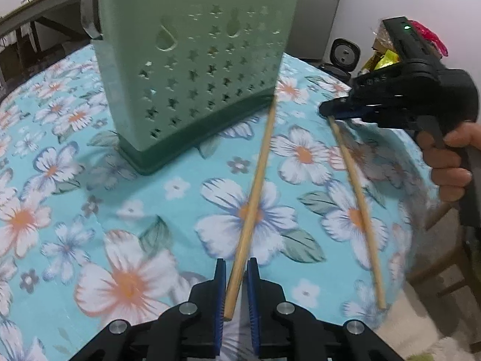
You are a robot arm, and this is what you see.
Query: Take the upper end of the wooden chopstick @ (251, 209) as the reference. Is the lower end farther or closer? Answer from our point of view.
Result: Closer
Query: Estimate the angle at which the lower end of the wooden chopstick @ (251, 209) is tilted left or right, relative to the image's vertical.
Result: Left by 13°
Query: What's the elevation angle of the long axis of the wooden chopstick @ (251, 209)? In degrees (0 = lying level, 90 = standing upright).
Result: 2°
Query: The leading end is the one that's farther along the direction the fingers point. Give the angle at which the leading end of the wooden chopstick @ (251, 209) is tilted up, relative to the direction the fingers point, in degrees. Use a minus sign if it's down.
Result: 38
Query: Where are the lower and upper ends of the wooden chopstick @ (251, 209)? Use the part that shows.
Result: (225, 319) and (275, 99)
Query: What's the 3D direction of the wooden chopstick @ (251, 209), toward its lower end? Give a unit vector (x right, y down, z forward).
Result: [-0.20, 0.70, -0.68]
